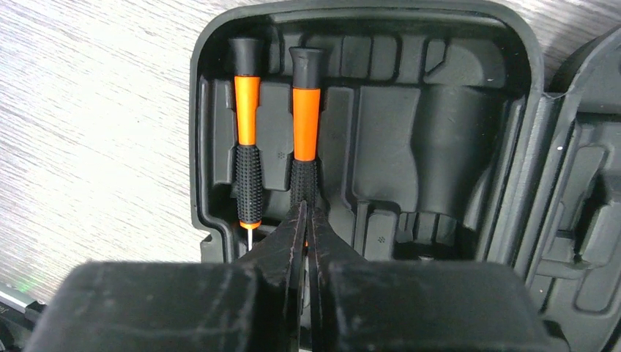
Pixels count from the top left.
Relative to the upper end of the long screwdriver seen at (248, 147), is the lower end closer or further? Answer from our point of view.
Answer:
further
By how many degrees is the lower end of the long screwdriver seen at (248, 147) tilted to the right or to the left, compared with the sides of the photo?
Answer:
2° right
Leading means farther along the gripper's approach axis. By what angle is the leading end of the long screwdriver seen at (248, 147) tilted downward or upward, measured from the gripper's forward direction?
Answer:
60° up
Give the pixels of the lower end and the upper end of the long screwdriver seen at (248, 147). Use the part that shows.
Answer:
(251, 250) and (245, 38)
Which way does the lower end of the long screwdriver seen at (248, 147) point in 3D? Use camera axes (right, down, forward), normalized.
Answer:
[-0.04, 0.94, 0.34]
